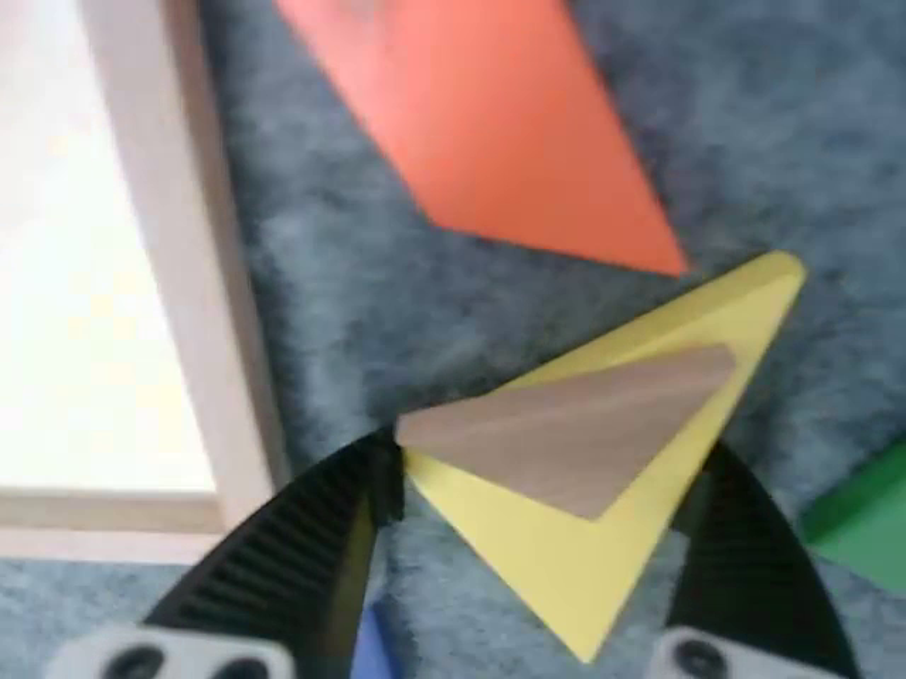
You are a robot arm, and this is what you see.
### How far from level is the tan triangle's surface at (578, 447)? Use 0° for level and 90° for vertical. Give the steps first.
Normal (right, down, forward): [-0.10, 0.58, -0.81]
Up: [-0.07, 0.58, -0.81]
Result: 2°.

